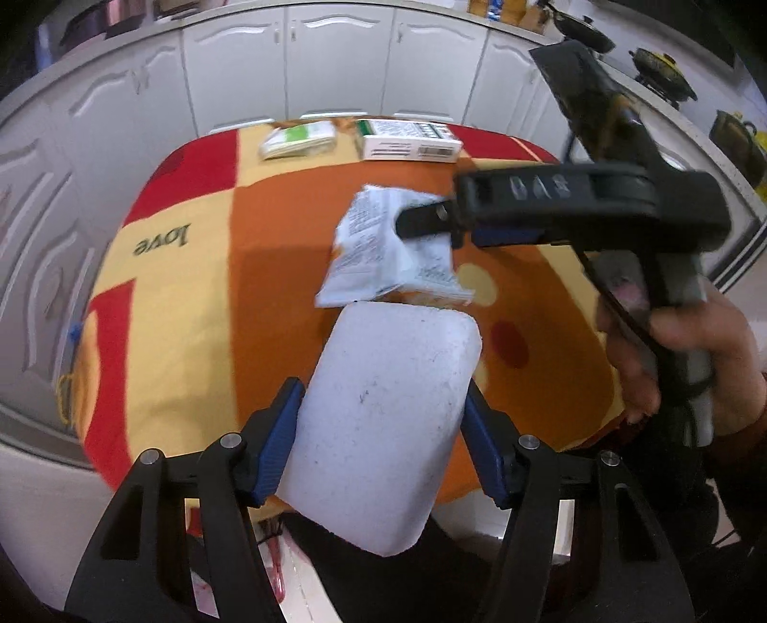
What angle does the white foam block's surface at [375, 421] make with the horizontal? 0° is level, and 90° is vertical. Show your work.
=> Normal (right, down, forward): x=-0.23, y=-0.46, z=-0.86
Up: x=0.12, y=-0.52, z=-0.85
Result: 20°.
